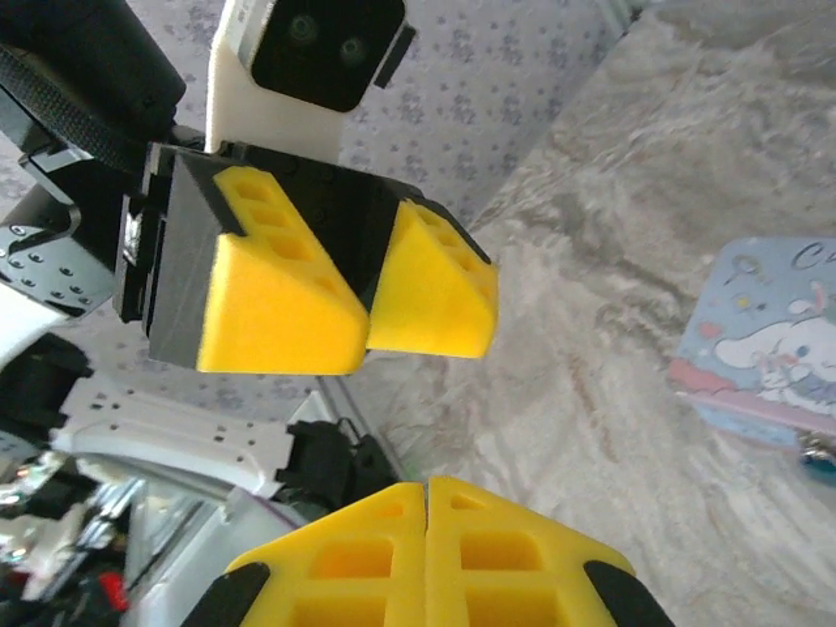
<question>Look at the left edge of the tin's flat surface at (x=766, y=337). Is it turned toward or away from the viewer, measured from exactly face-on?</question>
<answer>away</answer>
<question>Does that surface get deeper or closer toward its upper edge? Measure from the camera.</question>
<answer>deeper</answer>
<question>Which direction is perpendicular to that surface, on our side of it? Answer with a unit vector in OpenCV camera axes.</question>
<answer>[-0.67, -0.50, -0.55]</answer>
